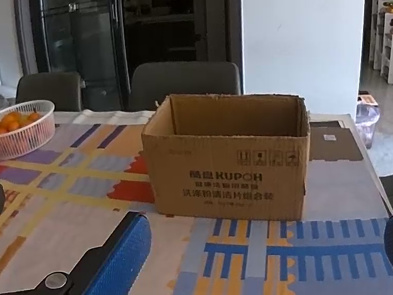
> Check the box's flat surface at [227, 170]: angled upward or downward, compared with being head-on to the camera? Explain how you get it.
Normal (right, down, forward): x=-0.23, y=0.53, z=-0.82
Result: Downward.
